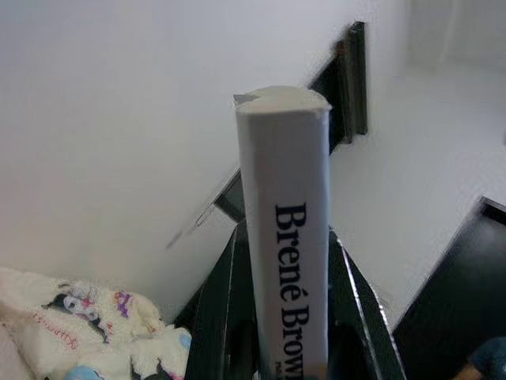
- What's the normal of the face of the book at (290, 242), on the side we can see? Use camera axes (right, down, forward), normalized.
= x=-0.02, y=0.17, z=-0.98
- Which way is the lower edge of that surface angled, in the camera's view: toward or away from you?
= away from me
